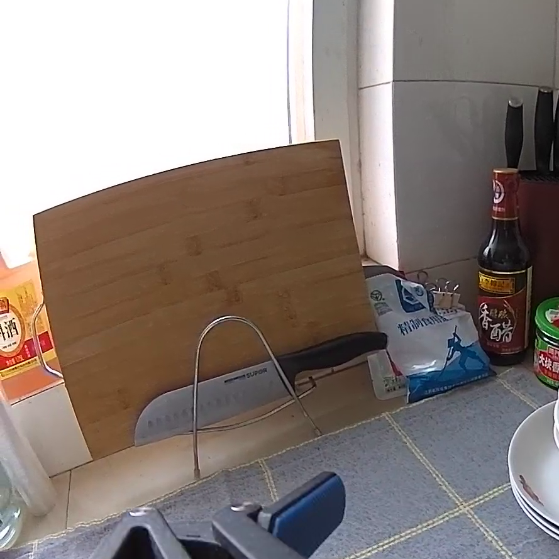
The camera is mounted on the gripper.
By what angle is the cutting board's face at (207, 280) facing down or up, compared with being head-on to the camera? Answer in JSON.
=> {"direction": "up", "degrees": 4}
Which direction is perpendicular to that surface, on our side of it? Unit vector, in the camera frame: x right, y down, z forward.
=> (0.22, -0.06, -0.97)
